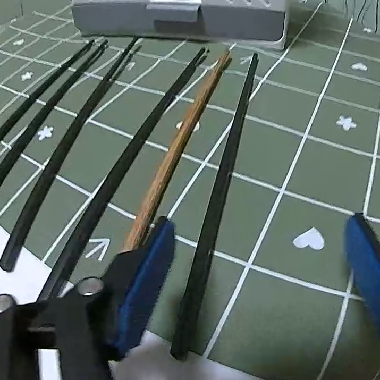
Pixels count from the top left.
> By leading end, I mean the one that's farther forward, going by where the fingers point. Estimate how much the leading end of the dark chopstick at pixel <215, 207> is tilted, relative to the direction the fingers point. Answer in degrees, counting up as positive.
28
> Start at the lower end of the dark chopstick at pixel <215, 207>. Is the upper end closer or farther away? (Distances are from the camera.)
Farther away
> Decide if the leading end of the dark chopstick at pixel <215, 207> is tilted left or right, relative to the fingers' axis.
Right
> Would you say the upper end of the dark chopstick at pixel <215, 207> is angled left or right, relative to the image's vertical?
Right
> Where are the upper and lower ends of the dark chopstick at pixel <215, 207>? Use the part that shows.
<256, 54> and <178, 359>
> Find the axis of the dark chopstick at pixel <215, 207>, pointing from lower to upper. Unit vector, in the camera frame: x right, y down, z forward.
x=0.26, y=-0.78, z=0.57
